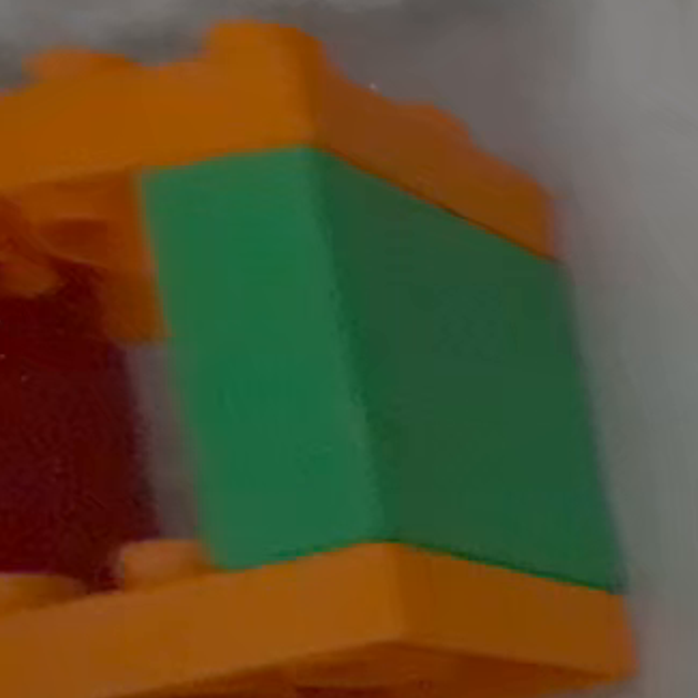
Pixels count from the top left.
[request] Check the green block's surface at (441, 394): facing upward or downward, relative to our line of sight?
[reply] upward
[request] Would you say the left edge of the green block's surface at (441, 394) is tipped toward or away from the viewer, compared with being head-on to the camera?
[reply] toward the viewer
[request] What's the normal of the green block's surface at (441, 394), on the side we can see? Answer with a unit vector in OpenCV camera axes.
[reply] (0.74, -0.27, -0.61)
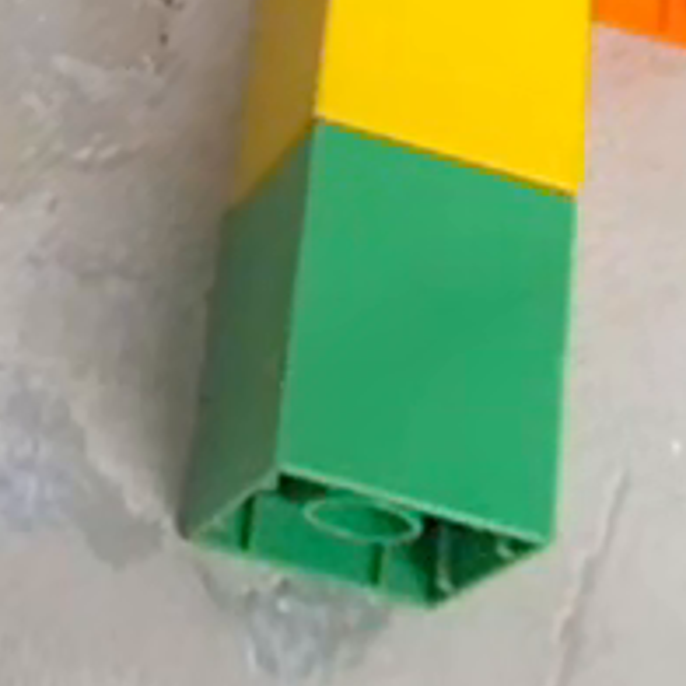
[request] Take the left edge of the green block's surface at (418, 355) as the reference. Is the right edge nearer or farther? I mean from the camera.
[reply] farther
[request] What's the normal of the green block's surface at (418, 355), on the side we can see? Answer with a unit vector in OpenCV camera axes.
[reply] (0.29, -0.35, -0.89)
